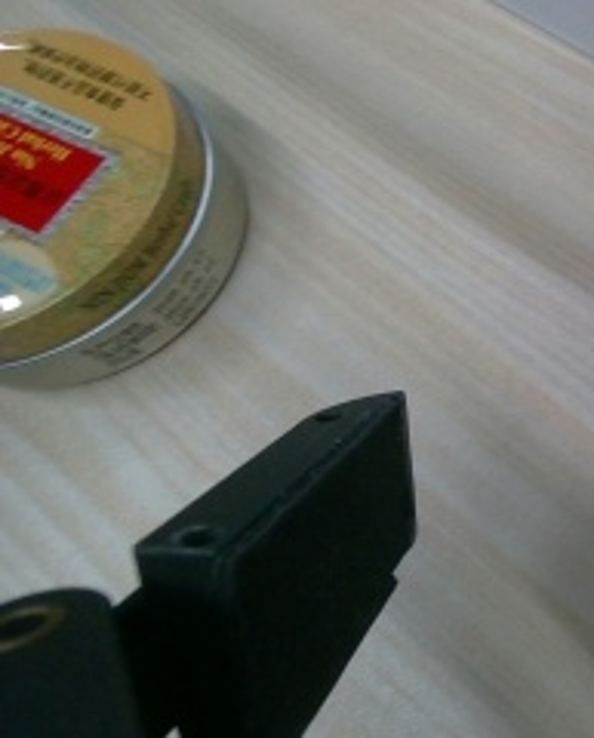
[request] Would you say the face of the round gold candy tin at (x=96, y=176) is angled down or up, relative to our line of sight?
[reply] Up
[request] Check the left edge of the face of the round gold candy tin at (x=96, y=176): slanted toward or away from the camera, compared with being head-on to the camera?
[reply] Away
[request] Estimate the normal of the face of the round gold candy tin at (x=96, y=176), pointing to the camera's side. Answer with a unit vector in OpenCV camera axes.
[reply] [-0.45, -0.35, -0.82]
